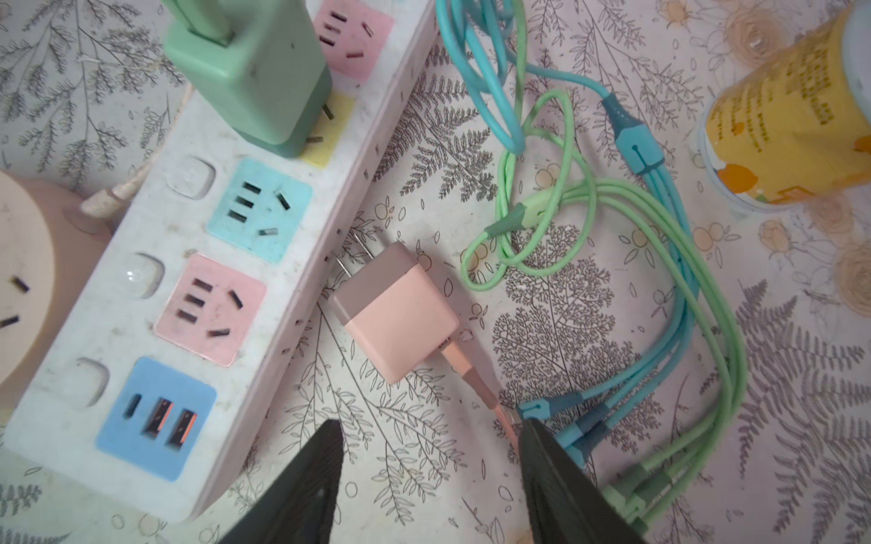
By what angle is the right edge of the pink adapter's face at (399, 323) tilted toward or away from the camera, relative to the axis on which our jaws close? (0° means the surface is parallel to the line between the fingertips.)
6° away from the camera.

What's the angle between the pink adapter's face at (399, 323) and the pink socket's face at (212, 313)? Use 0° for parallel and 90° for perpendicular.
4°.

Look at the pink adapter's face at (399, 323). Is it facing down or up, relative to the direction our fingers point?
Up.

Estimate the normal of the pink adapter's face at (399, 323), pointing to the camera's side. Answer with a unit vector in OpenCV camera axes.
[0.12, -0.06, -0.99]

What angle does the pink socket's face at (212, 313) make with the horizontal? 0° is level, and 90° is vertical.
1°.

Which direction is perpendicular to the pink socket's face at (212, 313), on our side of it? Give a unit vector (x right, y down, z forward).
[0.08, -0.11, -0.99]

